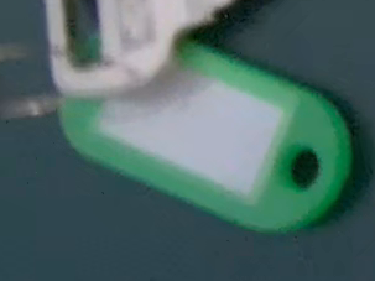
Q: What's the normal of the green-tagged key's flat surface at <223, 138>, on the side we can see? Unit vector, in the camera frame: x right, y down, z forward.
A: x=-0.73, y=-0.01, z=-0.69
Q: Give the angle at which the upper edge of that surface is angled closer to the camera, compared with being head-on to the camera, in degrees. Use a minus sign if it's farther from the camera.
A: -1
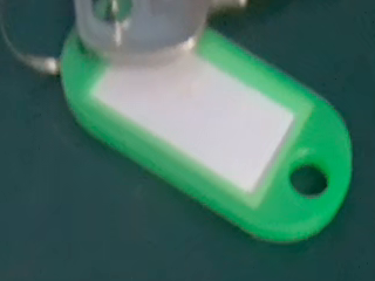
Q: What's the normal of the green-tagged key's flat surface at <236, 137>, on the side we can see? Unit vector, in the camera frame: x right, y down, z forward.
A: x=-0.06, y=-0.51, z=-0.86
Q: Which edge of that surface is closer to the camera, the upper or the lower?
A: Lower.
